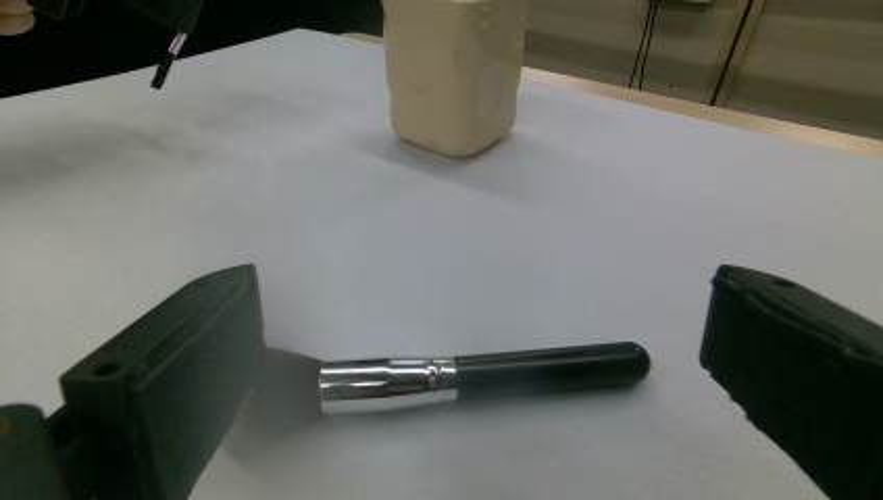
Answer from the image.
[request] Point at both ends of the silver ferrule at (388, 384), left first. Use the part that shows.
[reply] (319, 389) and (455, 379)
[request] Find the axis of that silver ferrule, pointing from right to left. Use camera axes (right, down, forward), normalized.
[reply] x=-0.99, y=0.05, z=-0.10
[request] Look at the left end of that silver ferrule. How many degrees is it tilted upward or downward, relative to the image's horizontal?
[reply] Downward by 4 degrees
